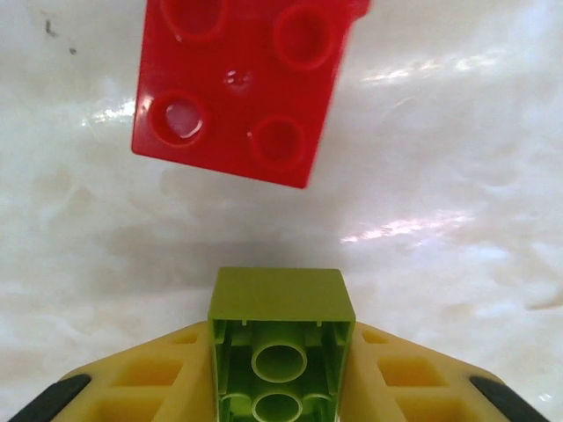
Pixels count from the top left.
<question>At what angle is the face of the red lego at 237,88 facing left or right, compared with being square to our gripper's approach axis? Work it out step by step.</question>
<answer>Normal (right, down, forward): (0.06, 0.36, -0.93)
Fingers: (-0.01, -0.43, 0.90)
Result: right by 3°</answer>
